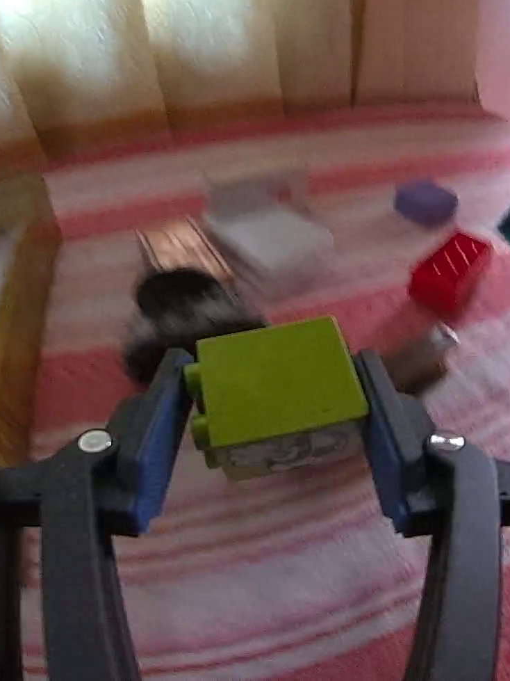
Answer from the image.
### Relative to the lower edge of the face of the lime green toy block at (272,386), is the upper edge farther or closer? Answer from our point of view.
farther

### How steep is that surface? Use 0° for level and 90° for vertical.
11 degrees

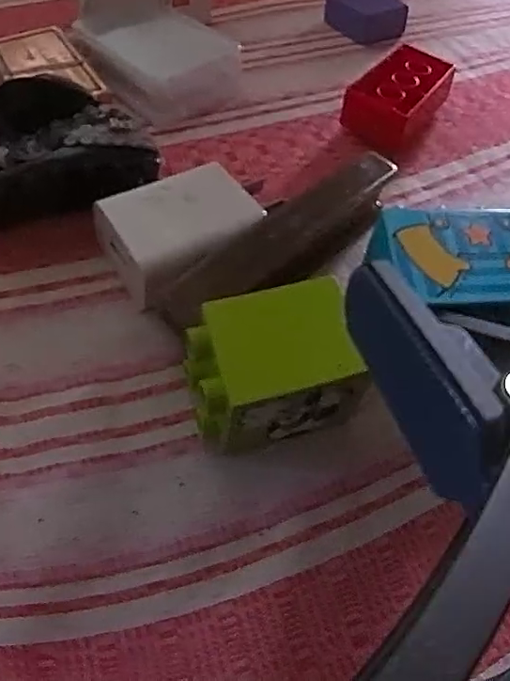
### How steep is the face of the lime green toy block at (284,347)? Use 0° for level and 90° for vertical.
1 degree

